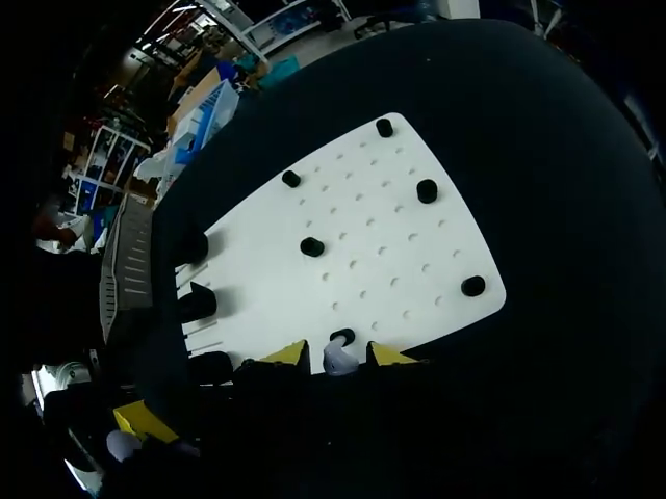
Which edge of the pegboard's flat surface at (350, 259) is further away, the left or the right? left
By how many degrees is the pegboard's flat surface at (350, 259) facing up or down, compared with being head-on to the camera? 9° up
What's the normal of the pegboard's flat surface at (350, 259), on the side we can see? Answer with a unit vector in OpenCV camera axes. [-0.40, -0.18, -0.90]
